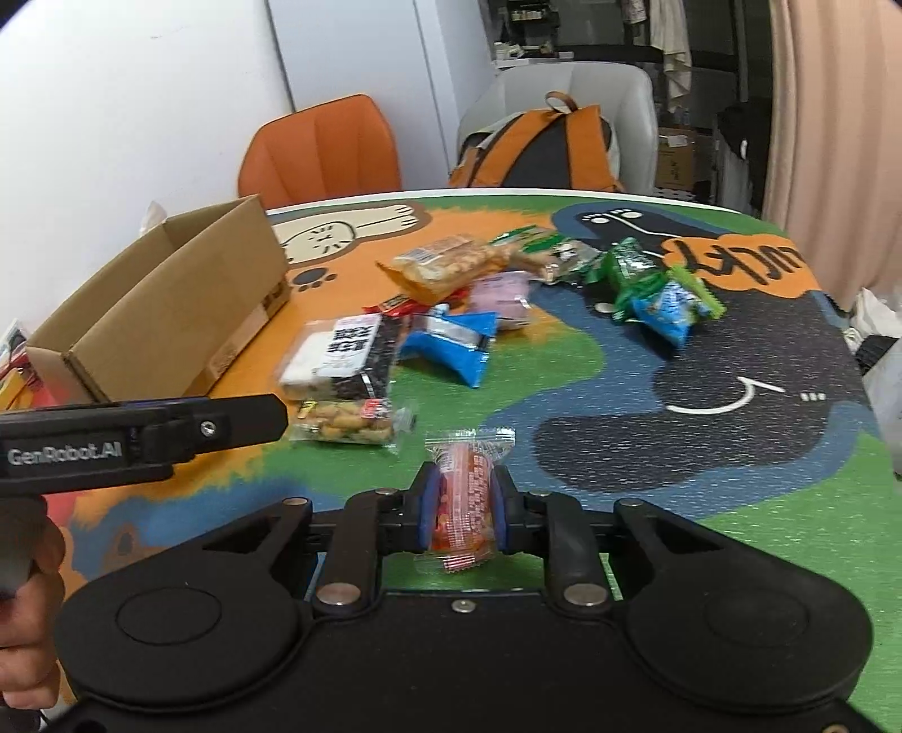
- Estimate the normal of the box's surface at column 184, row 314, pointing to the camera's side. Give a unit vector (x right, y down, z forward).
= x=0.93, y=0.01, z=-0.37
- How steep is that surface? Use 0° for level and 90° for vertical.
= 86 degrees
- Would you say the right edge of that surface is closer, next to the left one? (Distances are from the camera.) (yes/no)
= No
